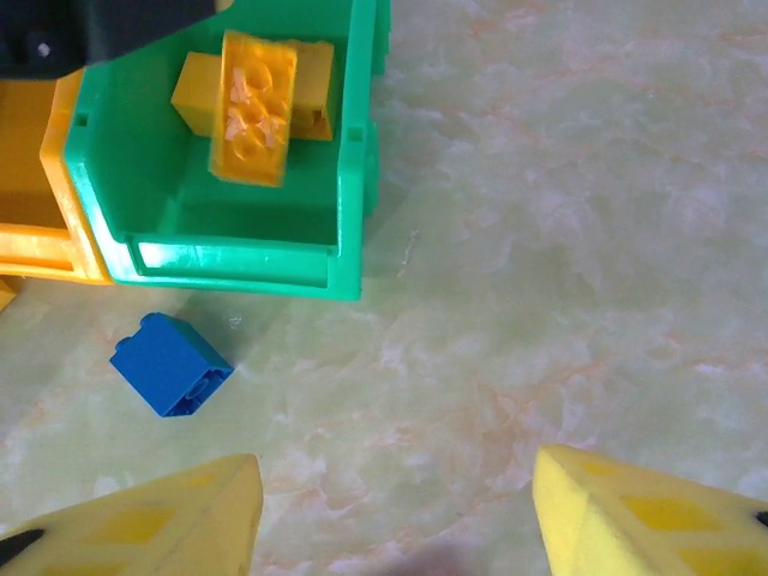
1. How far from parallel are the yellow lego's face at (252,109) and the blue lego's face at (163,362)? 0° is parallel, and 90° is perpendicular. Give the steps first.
Normal (right, down, forward): x=0.17, y=0.27, z=-0.95
Other normal: x=-0.03, y=-0.22, z=-0.97
Result: 31 degrees
